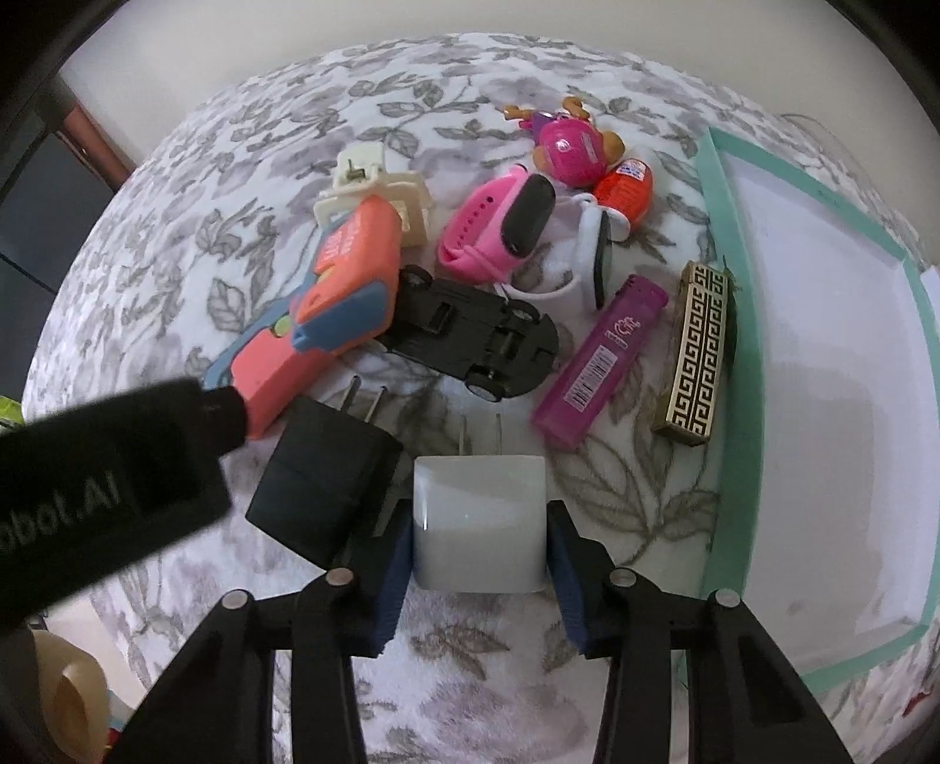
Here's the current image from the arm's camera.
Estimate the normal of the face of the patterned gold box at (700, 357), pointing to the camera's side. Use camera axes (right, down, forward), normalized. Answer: (-0.13, -0.32, -0.94)
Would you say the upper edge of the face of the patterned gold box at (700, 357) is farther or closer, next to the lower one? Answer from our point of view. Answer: farther
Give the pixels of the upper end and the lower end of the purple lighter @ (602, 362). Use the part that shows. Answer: (650, 280) and (550, 442)
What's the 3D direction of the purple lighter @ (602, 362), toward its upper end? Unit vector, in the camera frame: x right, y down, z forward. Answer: (0.59, -0.79, 0.19)
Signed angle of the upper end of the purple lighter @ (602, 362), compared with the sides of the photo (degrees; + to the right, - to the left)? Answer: 32
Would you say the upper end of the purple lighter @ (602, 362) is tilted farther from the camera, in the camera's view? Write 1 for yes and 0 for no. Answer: 1
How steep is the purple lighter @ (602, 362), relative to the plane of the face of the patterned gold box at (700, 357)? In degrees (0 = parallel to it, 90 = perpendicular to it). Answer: 0 degrees
